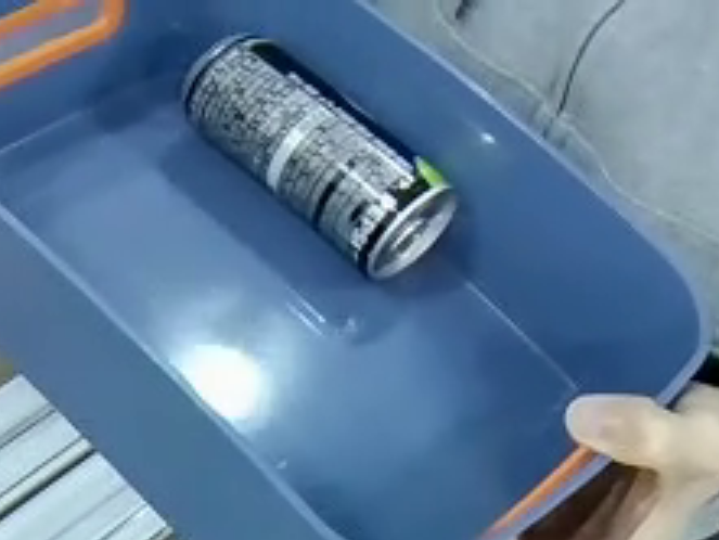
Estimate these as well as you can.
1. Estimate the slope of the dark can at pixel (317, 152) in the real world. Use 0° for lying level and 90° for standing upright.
0°
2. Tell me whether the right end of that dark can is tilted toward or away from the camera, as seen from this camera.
toward
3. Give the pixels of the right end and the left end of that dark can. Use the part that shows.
(428, 251) and (201, 57)
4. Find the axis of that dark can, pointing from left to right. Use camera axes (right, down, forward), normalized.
[0.68, 0.66, -0.33]
